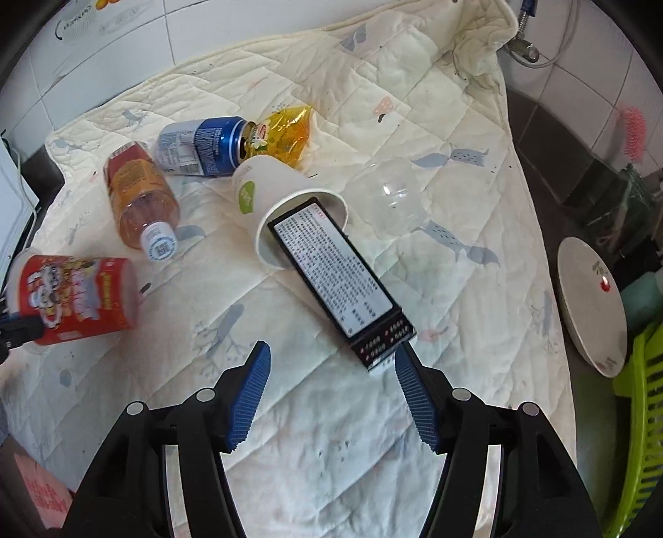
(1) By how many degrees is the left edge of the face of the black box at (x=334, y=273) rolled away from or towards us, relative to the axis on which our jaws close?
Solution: towards by 1 degree
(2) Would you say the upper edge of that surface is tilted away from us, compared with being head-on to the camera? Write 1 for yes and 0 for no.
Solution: 1
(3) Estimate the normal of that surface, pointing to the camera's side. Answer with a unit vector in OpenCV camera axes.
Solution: x=0.02, y=-0.34, z=-0.94
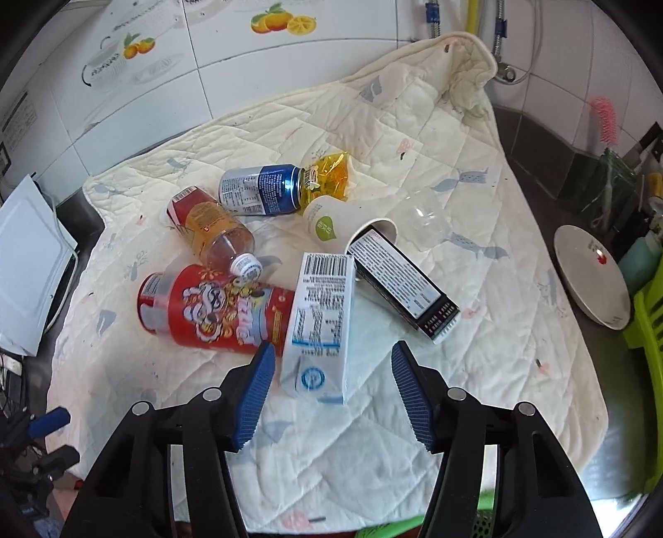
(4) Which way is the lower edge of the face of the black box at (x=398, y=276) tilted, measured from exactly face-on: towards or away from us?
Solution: towards
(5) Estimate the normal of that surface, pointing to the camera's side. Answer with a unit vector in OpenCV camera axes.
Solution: x=-0.08, y=-0.46, z=-0.89
